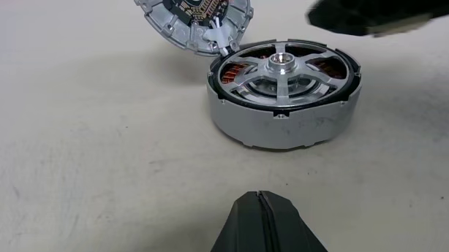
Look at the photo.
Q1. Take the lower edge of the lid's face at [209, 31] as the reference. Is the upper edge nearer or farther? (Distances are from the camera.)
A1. Farther

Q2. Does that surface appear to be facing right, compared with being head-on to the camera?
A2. Yes

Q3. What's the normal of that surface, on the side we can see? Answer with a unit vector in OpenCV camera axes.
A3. (0.42, -0.34, -0.84)

